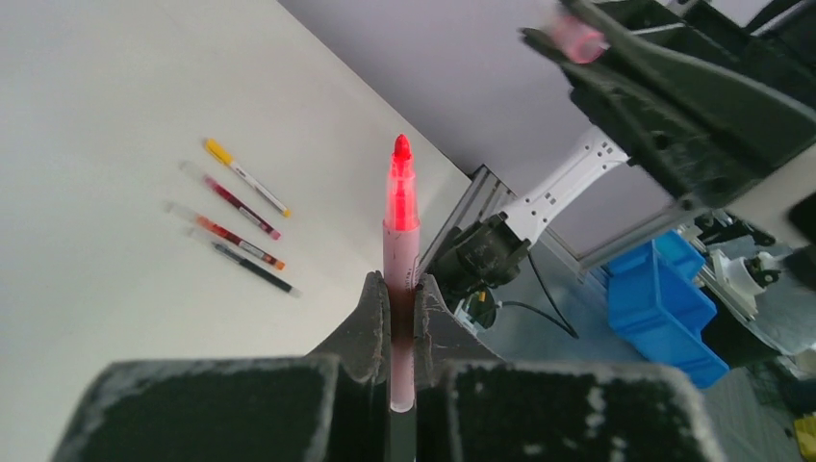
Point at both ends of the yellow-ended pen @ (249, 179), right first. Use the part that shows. (290, 215) and (206, 141)
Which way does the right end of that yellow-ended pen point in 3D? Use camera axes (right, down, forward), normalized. x=0.74, y=0.67, z=0.08
